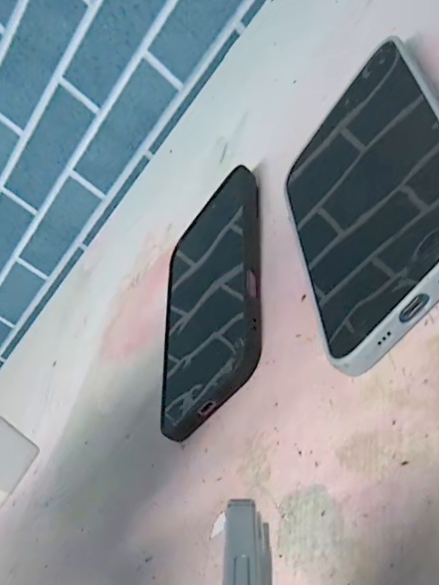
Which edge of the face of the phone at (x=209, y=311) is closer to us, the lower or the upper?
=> Lower
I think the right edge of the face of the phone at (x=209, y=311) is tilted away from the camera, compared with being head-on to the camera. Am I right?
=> No
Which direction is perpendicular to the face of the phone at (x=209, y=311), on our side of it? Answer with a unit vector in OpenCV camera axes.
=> x=-0.75, y=-0.51, z=-0.41
